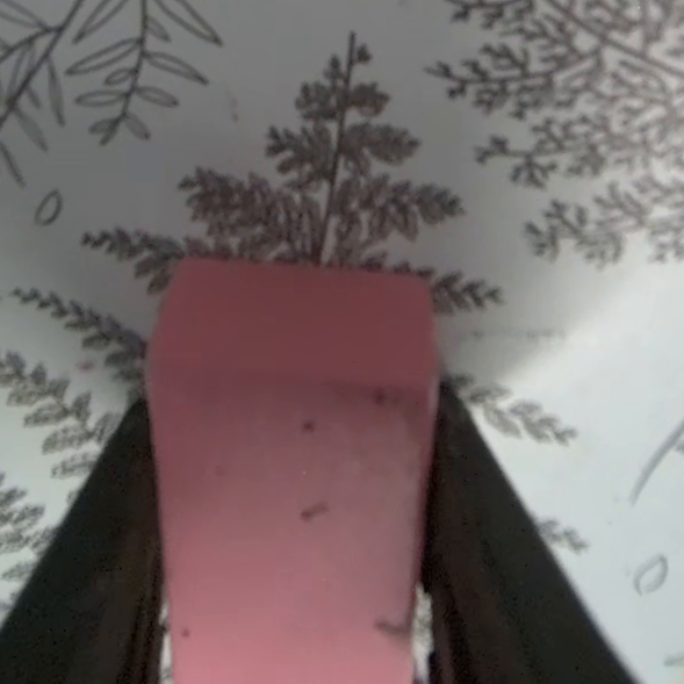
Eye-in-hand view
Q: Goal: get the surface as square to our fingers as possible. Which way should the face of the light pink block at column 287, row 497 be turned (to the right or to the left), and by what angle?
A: Turn it 7° right.
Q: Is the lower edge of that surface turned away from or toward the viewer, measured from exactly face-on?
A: Away.
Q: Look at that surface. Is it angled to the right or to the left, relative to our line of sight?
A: Left.
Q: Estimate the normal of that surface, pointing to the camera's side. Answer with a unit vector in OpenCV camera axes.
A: [-0.07, 0.67, -0.74]
